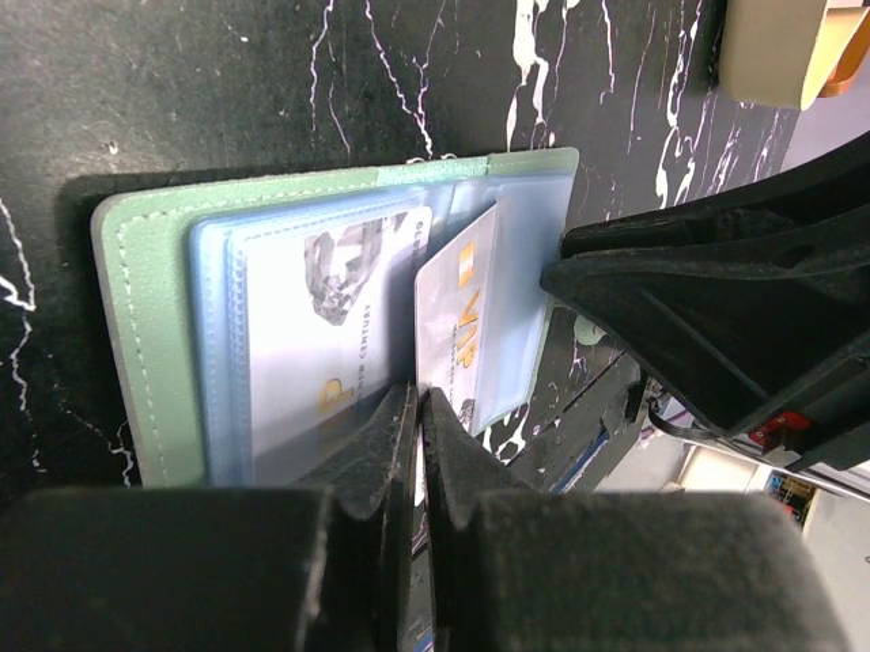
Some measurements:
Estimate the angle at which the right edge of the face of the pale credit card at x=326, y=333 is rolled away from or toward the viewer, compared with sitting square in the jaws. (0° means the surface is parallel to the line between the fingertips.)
51 degrees away
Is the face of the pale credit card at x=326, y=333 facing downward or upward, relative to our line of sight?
Down
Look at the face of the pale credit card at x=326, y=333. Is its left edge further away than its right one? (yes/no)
No
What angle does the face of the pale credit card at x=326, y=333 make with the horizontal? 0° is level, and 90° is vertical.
2 degrees
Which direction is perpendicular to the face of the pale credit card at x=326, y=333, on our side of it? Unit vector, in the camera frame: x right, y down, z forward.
[0.78, 0.34, -0.52]
